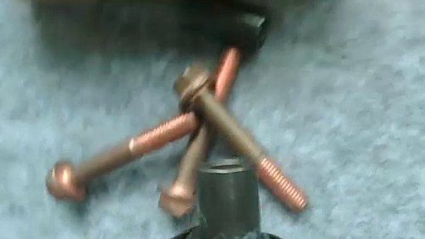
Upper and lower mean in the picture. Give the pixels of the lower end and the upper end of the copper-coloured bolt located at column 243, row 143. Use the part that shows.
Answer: column 303, row 209 and column 180, row 75
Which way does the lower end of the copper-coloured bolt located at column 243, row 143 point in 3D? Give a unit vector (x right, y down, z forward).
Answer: x=0.68, y=0.74, z=-0.02
